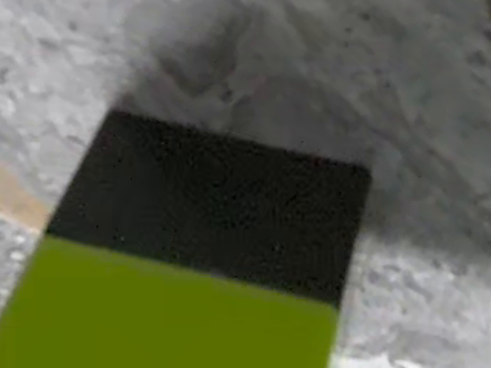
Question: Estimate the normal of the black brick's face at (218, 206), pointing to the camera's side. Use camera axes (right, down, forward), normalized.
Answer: [0.06, -0.72, -0.69]

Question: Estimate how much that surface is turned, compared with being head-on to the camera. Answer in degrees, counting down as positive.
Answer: -45

